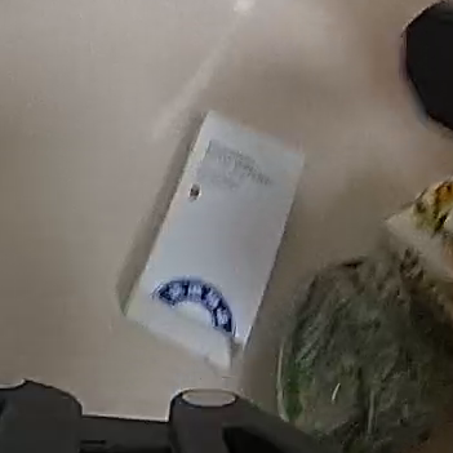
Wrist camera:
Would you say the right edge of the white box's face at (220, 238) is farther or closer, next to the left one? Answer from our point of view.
Farther

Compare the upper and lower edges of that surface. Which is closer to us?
The lower edge

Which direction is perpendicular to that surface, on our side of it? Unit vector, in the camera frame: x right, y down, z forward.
[0.36, -0.46, -0.81]

